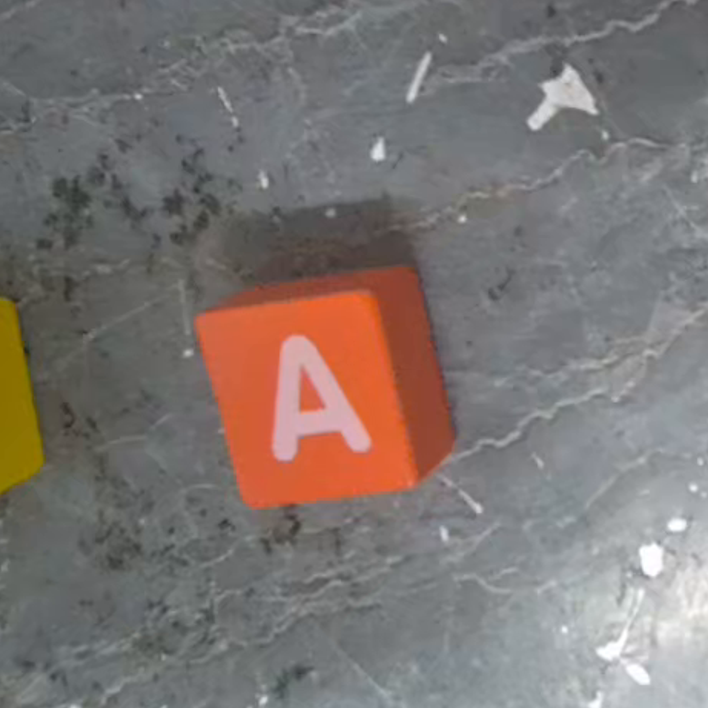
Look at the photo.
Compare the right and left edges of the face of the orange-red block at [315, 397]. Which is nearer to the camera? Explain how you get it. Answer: Normal (right, down, forward): [-0.46, 0.32, -0.83]
Result: Right.
